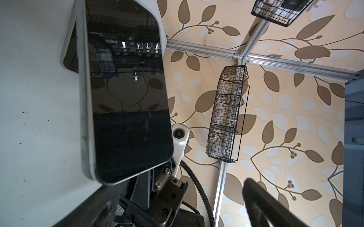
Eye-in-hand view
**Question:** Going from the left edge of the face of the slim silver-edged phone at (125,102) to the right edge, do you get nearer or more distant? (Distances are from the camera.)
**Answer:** More distant

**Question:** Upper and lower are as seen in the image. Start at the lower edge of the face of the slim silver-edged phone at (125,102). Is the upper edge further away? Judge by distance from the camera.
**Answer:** Yes

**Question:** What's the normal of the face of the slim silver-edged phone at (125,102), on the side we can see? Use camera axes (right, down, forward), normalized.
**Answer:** [0.76, -0.10, -0.64]

